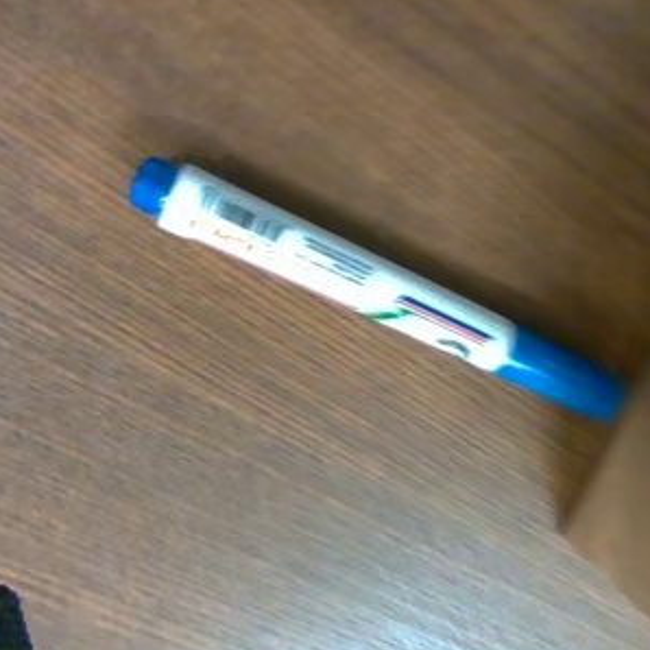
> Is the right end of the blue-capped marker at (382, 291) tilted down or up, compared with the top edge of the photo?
Down.
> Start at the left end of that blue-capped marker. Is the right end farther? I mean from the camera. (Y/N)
Y
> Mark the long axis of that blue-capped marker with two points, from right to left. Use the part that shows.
(621, 404) and (135, 176)
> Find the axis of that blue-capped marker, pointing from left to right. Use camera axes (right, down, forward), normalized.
x=0.89, y=0.39, z=0.22
